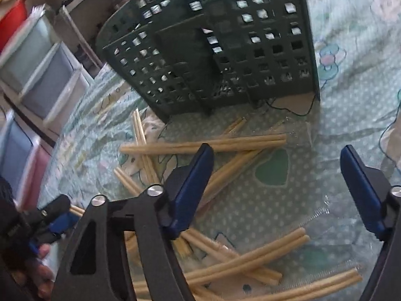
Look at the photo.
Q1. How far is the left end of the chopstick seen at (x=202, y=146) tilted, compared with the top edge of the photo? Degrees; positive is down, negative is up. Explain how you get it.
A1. Ends: left (x=119, y=149); right (x=286, y=138)
Result: 4

